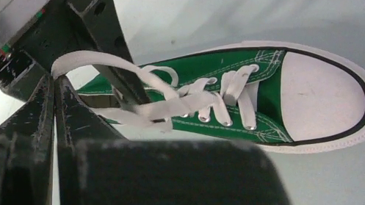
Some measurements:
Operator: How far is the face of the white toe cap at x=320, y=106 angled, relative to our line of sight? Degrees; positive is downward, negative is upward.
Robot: 7
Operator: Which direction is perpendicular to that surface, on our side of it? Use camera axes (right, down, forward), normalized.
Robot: x=-0.26, y=0.12, z=-0.96
